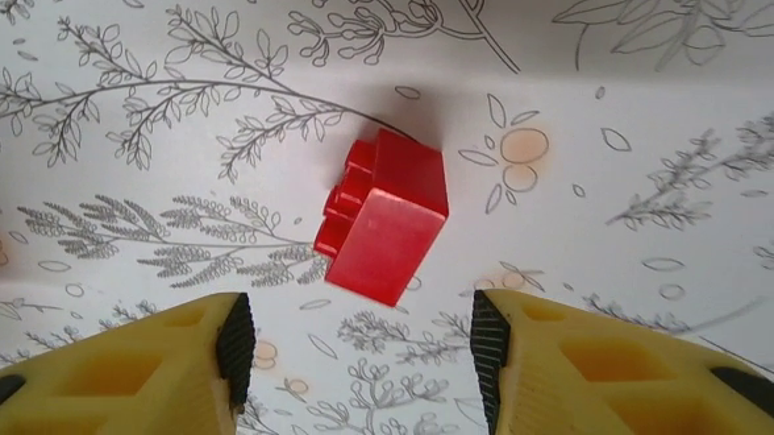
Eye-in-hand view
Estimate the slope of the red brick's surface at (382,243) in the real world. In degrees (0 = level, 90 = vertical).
2°
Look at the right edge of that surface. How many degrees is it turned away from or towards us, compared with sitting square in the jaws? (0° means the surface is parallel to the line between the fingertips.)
towards us by 5°
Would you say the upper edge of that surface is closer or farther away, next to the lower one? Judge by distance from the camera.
closer
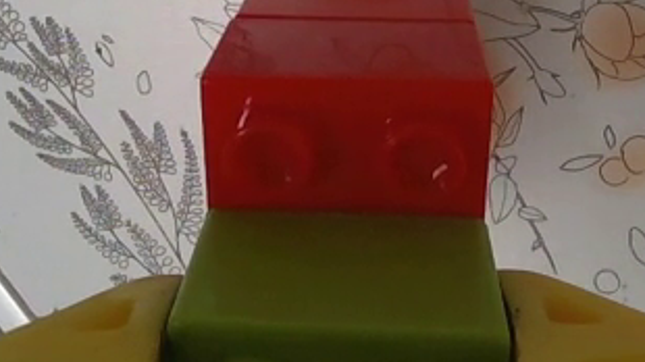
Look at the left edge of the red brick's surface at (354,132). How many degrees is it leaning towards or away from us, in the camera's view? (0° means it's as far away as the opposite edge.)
0°
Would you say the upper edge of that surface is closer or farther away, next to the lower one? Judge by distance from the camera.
closer
